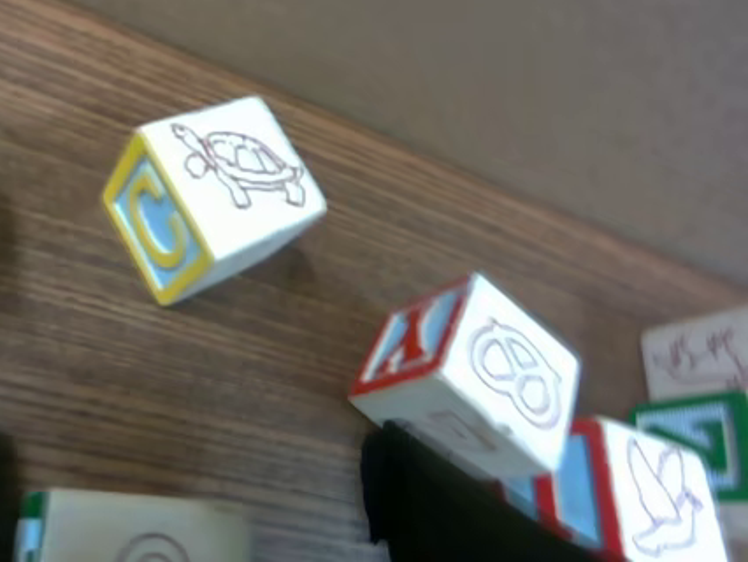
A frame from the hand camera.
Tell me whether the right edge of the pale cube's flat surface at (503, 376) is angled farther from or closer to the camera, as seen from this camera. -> farther from the camera
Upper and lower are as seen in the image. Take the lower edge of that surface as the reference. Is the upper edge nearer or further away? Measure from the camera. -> further away
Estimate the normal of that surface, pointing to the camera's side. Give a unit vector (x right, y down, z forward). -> x=0.59, y=-0.33, z=-0.74
